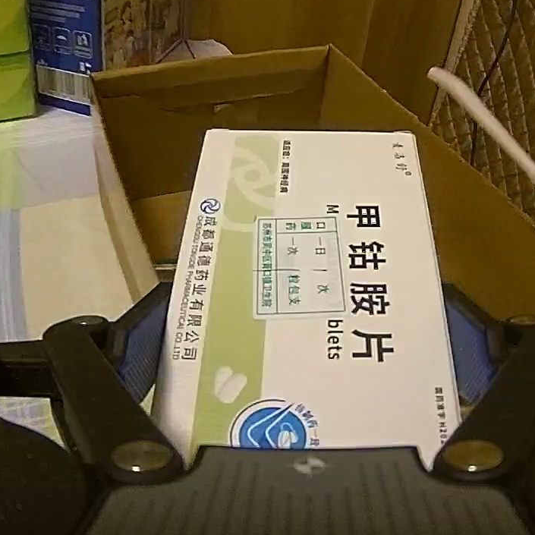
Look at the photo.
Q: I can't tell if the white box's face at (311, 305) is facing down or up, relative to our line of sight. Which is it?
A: Up
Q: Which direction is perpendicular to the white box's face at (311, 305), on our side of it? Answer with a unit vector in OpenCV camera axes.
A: x=-0.02, y=-0.58, z=-0.81
